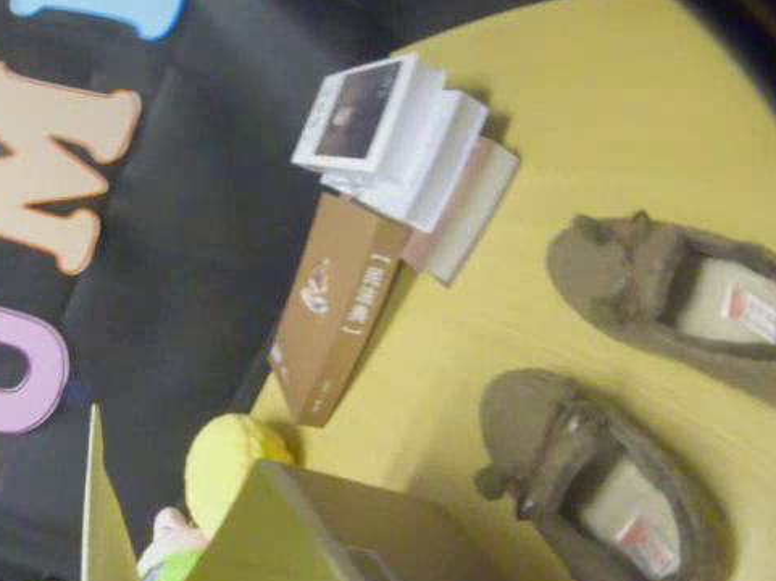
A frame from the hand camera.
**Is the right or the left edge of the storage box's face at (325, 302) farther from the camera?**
Left

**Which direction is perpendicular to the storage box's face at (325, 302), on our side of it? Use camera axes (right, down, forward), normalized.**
[-0.83, -0.23, -0.50]

